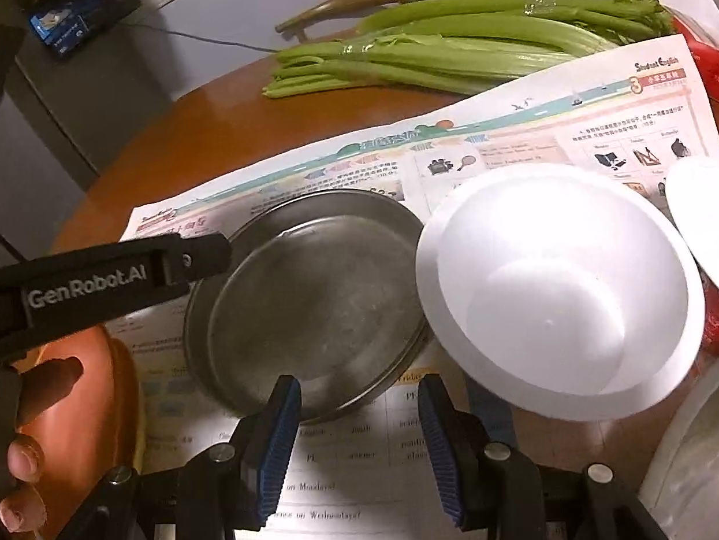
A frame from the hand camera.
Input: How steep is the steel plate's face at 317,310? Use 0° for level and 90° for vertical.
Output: 1°
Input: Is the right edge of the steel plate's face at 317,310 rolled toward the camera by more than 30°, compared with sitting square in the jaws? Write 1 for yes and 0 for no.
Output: 0
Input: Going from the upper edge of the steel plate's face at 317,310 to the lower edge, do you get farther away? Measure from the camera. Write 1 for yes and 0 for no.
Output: 0
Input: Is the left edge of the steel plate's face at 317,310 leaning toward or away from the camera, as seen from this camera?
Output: away from the camera
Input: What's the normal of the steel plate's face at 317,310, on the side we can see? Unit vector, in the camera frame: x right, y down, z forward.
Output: (-0.27, -0.58, -0.77)
